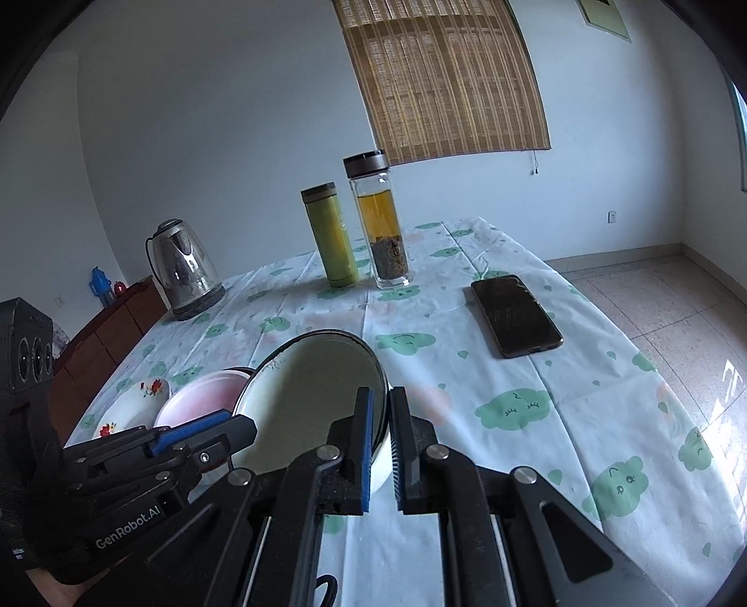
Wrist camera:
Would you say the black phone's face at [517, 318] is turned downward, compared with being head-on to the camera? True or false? false
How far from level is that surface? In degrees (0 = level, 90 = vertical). 1°
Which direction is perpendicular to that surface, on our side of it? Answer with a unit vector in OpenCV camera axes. x=-0.26, y=-0.84, z=-0.49
